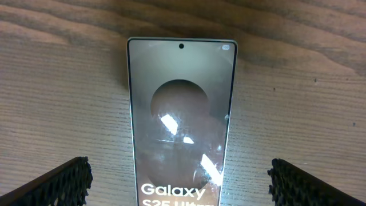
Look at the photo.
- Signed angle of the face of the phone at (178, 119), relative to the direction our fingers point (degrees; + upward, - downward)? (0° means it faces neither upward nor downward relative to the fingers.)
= 8
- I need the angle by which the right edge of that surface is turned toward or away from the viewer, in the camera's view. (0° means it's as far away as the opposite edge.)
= Toward by 3°.
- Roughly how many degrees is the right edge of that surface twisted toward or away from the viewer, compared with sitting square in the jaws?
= Toward by 1°.
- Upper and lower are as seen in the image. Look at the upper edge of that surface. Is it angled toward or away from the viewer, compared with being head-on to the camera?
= Toward.
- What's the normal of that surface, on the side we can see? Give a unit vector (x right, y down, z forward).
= (-0.03, 0.30, -0.95)
